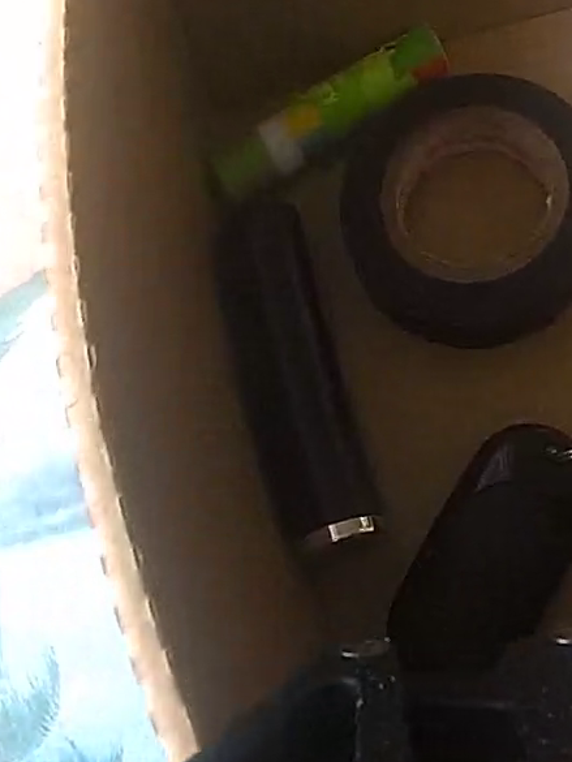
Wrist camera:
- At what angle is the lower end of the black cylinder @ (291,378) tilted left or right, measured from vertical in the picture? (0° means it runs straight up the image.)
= right by 14°
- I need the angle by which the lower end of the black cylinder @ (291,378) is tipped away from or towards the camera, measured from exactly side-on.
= towards by 21°
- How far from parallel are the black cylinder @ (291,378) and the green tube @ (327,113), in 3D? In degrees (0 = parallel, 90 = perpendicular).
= 70°
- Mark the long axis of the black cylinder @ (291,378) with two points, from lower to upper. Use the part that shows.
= (342,551) and (254,201)
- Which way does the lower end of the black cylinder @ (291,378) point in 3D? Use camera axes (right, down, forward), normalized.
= [0.25, 0.90, -0.35]
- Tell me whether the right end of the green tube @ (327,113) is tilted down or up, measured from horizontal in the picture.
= up
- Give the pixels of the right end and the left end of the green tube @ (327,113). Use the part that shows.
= (440,39) and (219,194)
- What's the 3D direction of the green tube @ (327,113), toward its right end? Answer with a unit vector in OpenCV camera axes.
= [0.79, -0.62, -0.04]
